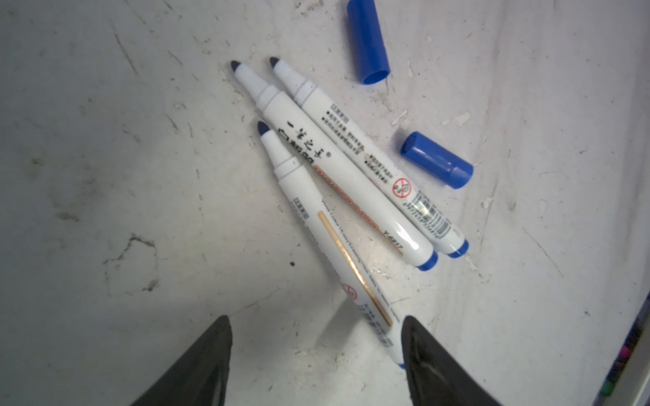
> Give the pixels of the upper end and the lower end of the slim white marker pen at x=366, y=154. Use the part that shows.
x=271, y=57 and x=463, y=253
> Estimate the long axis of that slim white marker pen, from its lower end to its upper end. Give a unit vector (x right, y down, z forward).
(-0.74, -0.66, -0.15)
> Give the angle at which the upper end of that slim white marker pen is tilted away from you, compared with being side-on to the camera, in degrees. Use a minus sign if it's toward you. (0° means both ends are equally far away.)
-12
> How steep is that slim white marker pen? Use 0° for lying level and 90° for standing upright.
1°.
